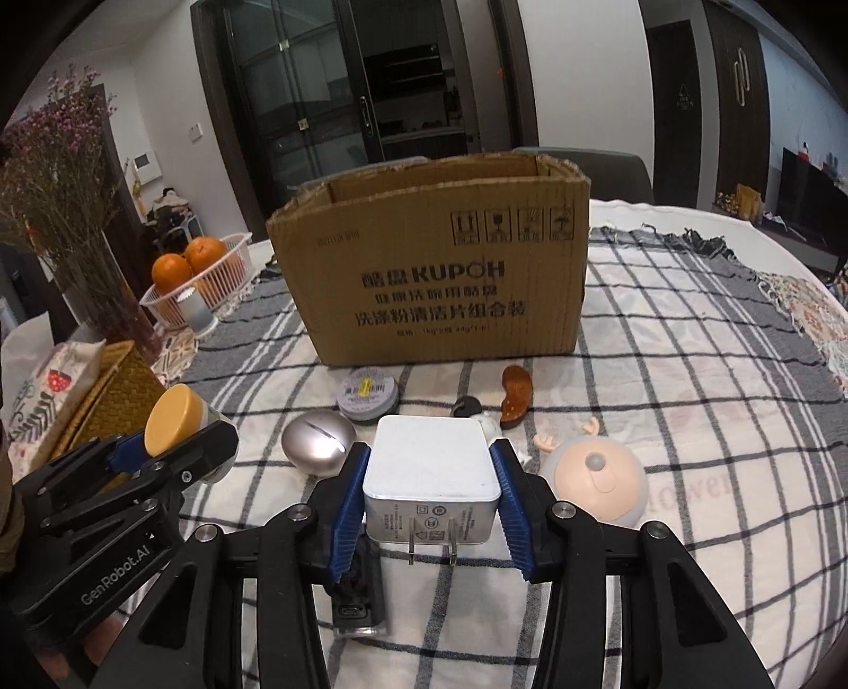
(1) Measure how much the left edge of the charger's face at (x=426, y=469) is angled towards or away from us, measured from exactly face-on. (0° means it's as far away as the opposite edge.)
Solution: 2 degrees towards us.
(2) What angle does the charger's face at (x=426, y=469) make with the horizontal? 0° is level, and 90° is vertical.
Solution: 18 degrees.
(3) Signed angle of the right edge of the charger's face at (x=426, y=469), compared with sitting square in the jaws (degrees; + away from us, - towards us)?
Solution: 2
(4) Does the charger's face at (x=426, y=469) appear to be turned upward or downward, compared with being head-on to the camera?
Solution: Upward.
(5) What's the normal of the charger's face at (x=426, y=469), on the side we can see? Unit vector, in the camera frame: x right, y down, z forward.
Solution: (0.03, -0.90, -0.43)
